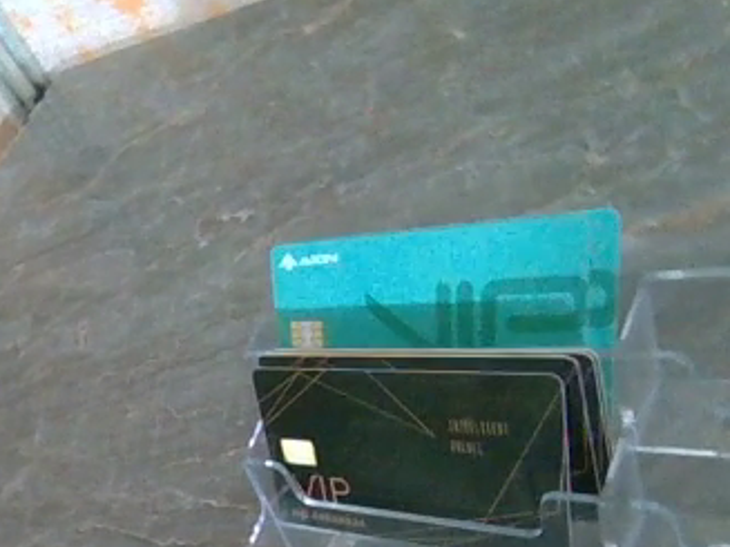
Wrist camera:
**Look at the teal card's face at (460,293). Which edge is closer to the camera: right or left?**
The right edge

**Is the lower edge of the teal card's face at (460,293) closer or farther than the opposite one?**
Farther

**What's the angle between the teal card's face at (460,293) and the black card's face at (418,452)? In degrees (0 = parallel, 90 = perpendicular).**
12°

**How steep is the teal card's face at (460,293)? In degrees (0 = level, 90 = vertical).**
51°

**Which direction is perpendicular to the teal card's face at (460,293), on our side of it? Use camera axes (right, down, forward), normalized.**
[-0.47, 0.13, -0.87]

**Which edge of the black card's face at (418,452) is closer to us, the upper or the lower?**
The upper edge

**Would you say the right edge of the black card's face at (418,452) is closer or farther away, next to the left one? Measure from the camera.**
Closer

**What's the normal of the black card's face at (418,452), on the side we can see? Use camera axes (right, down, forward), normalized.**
[-0.44, 0.33, -0.84]

